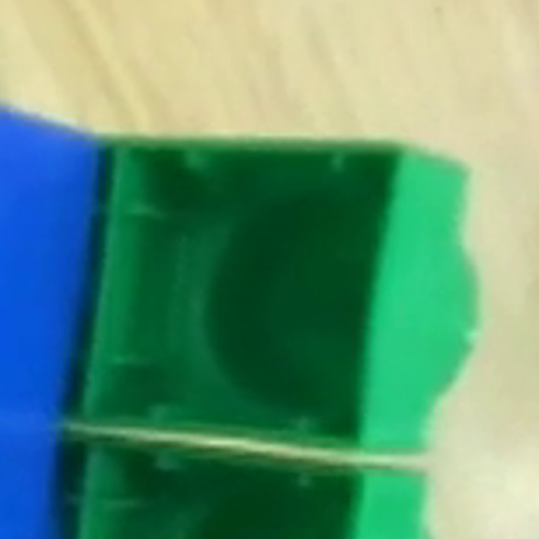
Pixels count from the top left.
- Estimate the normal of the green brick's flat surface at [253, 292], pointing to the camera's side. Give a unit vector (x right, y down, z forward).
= x=-0.44, y=-0.05, z=-0.89
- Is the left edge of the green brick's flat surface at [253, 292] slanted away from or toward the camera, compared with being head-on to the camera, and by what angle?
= away by 27 degrees
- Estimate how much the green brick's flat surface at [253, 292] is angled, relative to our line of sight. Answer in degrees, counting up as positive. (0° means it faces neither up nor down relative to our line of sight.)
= 3
